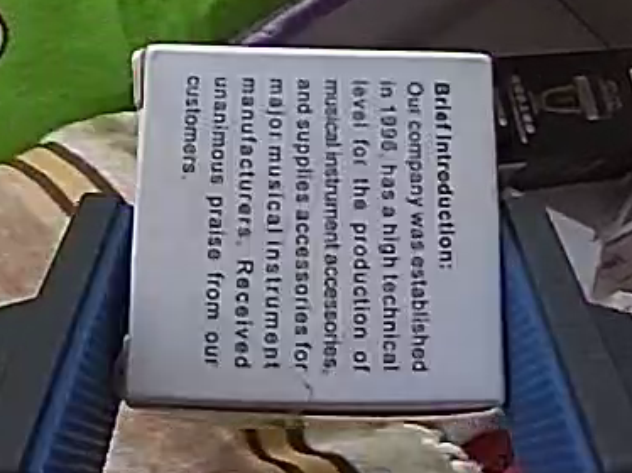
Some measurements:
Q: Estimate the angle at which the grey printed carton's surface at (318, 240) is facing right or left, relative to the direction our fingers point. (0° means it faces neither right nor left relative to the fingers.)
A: 6 degrees right
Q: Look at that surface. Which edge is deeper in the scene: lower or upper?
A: Upper
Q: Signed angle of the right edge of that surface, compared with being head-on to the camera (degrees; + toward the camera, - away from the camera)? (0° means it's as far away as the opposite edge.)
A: -6
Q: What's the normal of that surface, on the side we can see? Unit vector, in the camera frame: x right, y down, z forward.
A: [0.10, -0.15, -0.98]
